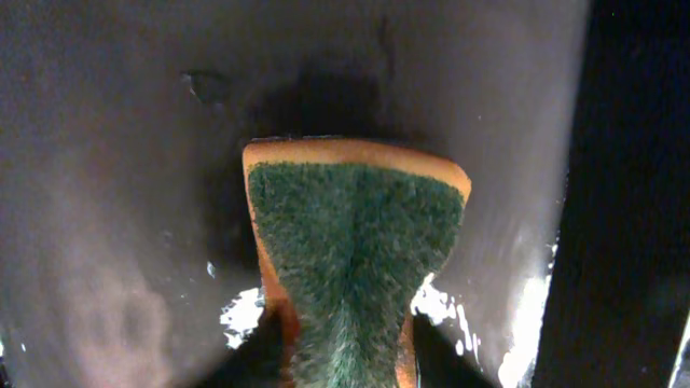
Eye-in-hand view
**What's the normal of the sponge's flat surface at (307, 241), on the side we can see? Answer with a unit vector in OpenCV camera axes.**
[0.10, 0.09, -0.99]

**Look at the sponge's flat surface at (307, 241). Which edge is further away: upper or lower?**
The lower edge.

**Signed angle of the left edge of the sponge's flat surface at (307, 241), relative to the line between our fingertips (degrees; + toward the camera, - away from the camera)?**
6

